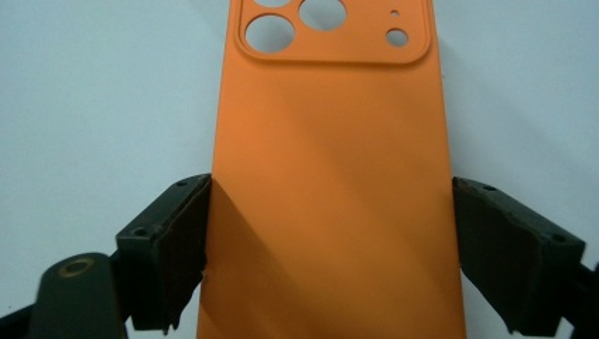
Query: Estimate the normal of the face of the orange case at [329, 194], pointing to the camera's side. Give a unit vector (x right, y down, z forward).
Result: x=-0.02, y=-0.23, z=-0.97
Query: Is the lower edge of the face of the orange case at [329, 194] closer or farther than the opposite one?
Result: Closer.
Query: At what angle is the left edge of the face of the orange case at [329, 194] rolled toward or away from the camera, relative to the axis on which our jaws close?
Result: Away by 2 deg.
